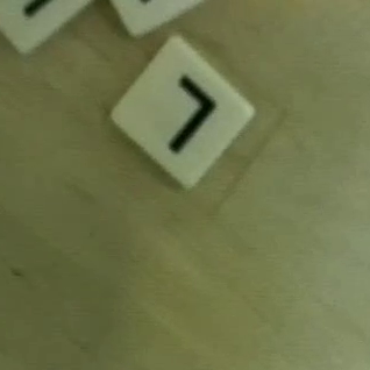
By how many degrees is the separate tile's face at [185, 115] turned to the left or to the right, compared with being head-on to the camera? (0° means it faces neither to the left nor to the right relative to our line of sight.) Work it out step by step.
Normal (right, down, forward): [-0.12, 0.08, -0.99]
Result: 7 degrees left.
